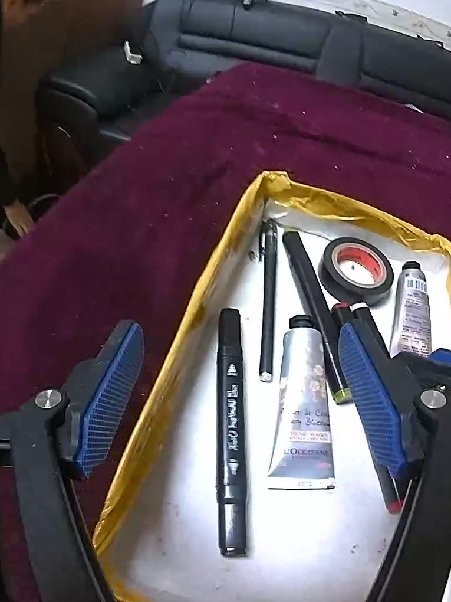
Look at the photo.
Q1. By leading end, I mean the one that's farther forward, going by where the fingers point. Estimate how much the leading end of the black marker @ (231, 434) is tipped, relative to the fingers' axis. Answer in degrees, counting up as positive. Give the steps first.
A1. Ends: upper (229, 308); lower (234, 557)
Axis, lower to upper (right, down, forward): [0.00, -0.79, 0.62]
Fingers: [0.02, -0.43, 0.90]
Result: 26

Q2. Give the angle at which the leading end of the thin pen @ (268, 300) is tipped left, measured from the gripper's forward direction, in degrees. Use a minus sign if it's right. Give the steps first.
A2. Ends: upper (269, 219); lower (266, 382)
Axis, lower to upper (right, down, forward): [0.09, -0.79, 0.61]
Fingers: [0.02, -0.43, 0.90]
Result: -5

